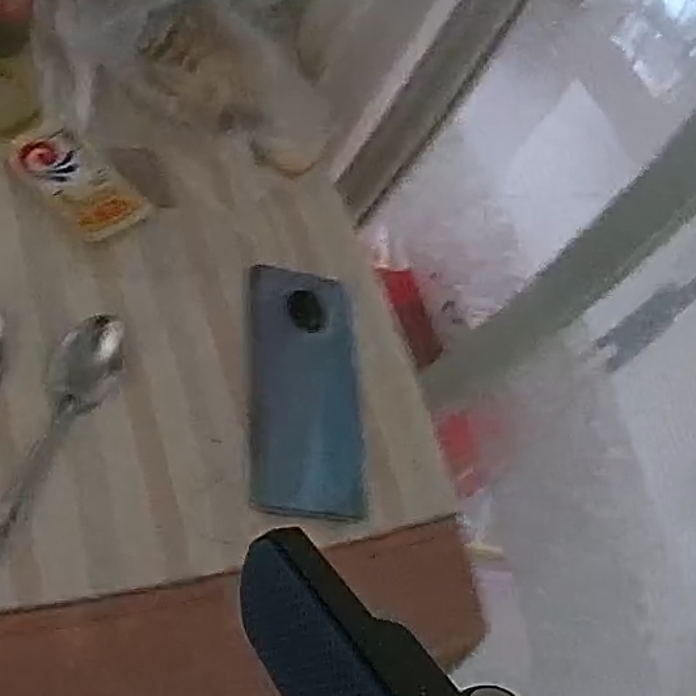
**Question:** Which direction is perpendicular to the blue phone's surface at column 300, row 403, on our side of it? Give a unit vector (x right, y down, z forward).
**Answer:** (0.48, -0.46, -0.75)

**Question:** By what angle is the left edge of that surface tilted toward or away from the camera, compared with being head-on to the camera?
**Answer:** 29 degrees toward the camera.

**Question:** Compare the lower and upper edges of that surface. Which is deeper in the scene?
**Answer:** The upper edge.

